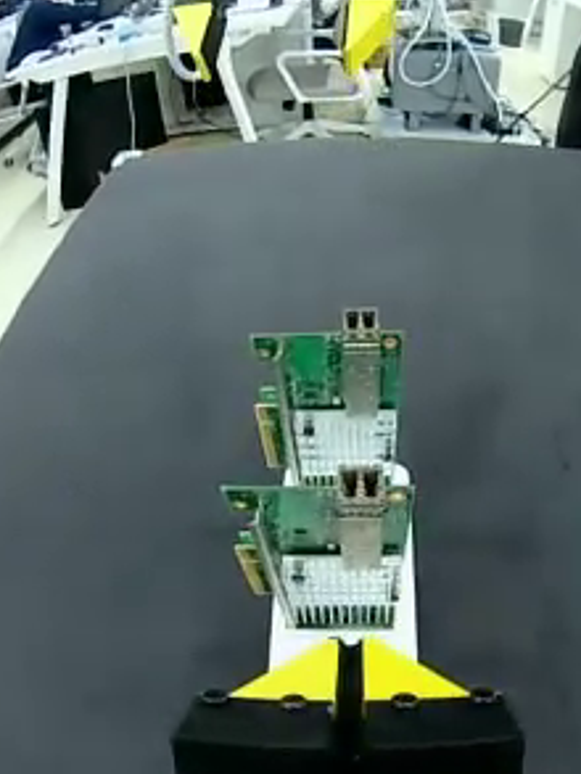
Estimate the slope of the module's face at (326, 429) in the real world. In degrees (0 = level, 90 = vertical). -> 85 degrees
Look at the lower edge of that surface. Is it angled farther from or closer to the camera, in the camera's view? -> farther
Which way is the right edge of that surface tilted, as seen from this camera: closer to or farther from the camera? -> closer
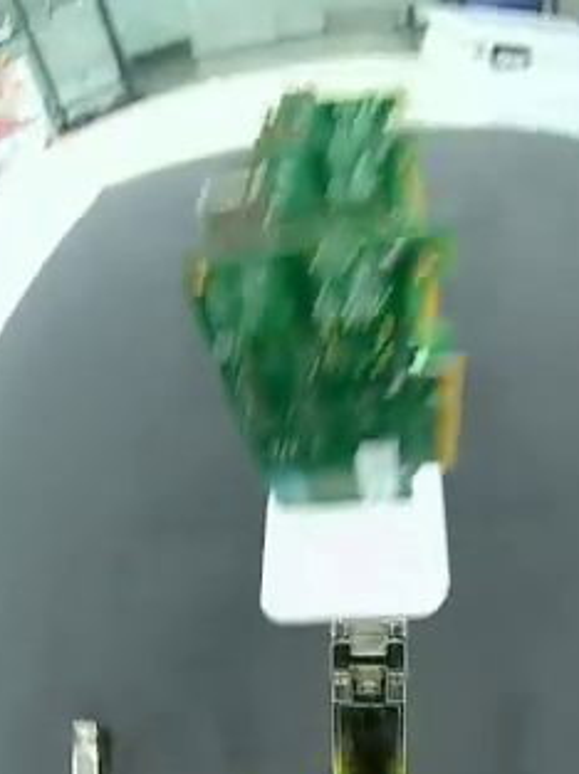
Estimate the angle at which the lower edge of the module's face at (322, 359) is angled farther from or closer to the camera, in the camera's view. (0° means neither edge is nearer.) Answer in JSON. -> {"direction": "farther", "degrees": 41}
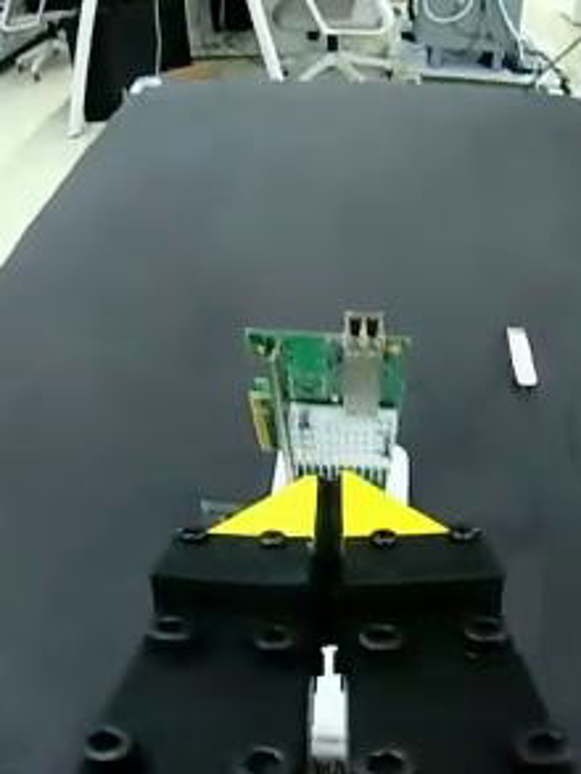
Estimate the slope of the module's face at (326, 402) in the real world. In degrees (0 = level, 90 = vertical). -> 87 degrees
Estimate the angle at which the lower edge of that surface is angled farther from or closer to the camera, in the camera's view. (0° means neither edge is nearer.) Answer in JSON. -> {"direction": "farther", "degrees": 54}
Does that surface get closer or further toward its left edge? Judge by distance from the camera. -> further
